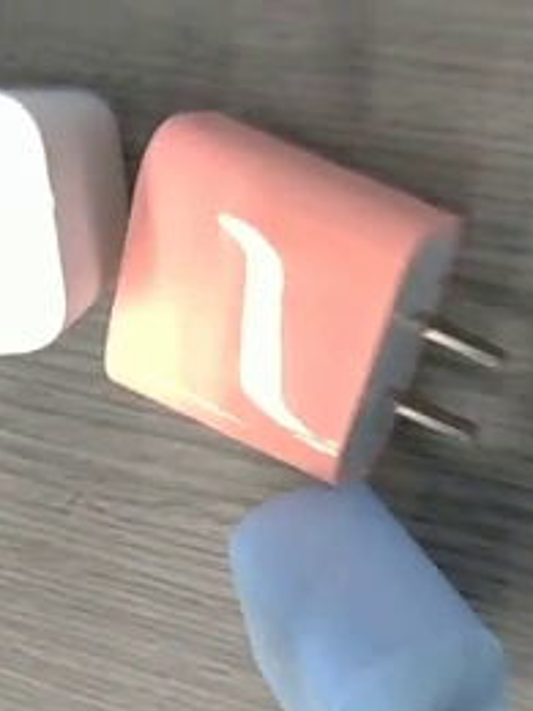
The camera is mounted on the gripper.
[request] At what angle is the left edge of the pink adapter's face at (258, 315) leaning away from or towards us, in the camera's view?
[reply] 25° away
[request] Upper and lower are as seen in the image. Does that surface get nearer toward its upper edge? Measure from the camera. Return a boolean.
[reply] true
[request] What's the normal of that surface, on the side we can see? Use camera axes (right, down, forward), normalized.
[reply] [-0.41, 0.24, -0.88]
